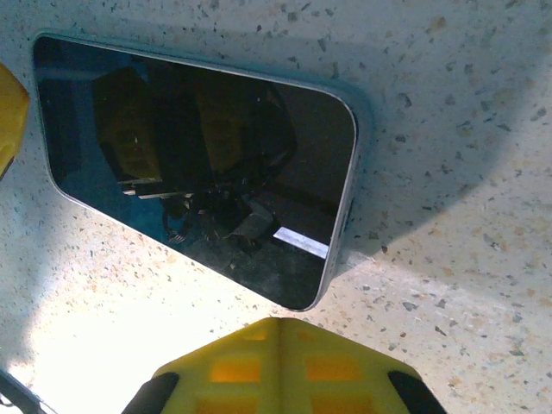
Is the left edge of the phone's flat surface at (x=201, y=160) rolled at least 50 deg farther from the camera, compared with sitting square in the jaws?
No
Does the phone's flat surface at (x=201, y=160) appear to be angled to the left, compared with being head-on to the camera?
Yes
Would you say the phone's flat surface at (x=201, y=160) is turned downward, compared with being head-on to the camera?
Yes
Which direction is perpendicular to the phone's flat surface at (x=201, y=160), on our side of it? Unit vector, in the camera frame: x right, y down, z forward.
[-0.48, 0.31, -0.82]
